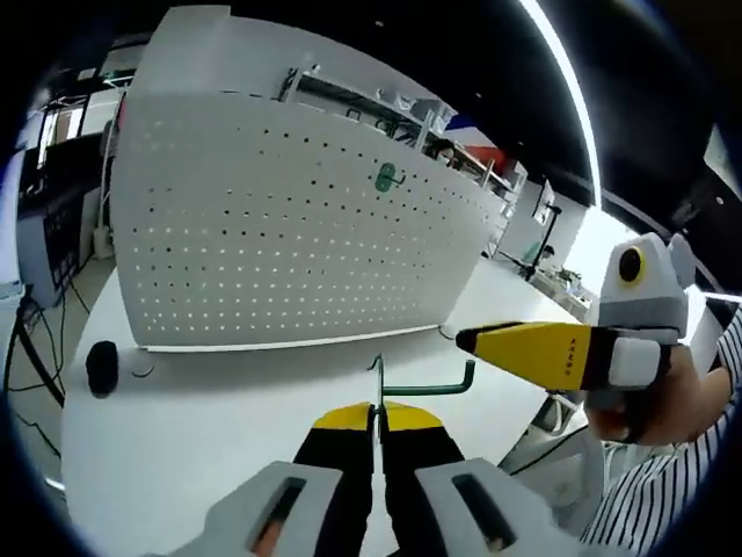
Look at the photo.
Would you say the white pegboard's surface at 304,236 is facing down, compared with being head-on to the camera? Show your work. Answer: Normal (right, down, forward): (0.48, 0.51, -0.71)
Result: Yes.
